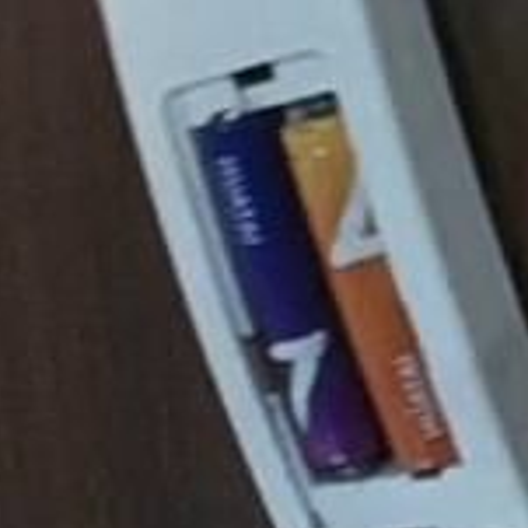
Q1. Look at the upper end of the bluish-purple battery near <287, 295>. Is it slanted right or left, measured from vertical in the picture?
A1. Left

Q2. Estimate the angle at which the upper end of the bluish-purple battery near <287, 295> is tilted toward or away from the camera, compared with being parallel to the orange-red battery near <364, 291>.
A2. 0 degrees

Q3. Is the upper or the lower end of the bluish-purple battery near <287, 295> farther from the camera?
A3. Lower

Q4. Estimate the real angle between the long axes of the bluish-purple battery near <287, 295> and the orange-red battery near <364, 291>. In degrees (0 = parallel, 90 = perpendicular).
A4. 1 degree

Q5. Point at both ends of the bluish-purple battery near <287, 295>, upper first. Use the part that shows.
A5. <230, 115> and <354, 472>

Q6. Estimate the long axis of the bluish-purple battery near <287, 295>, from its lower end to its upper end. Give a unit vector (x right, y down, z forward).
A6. [-0.30, -0.94, -0.16]

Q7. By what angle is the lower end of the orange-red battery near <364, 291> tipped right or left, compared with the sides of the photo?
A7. 20 degrees right

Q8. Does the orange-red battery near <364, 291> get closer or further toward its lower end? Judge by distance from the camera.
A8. Further

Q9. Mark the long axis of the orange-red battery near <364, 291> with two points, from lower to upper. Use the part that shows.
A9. <435, 472> and <303, 106>

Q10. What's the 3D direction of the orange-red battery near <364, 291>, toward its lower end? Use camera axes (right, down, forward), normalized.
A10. [0.31, 0.94, 0.16]

